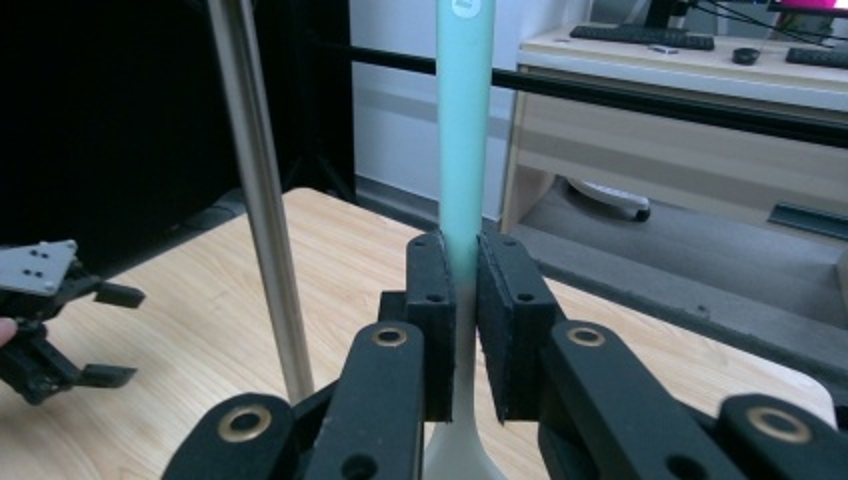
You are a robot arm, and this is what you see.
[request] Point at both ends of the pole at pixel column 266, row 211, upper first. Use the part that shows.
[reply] column 229, row 0 and column 301, row 401
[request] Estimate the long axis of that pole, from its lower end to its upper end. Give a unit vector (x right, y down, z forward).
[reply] x=0.04, y=-0.83, z=-0.56
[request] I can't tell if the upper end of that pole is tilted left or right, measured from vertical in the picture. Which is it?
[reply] Left
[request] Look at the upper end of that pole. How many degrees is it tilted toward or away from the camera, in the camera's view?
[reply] 35 degrees toward
